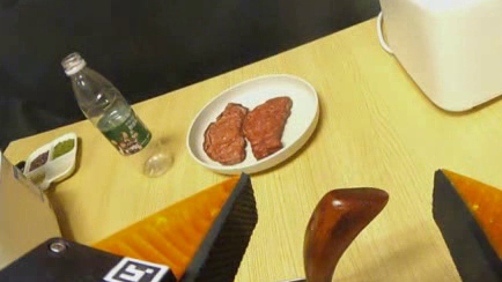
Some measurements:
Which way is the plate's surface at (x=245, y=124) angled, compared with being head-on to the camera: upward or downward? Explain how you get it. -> Normal (right, down, forward): x=-0.40, y=-0.65, z=-0.65
Result: Up
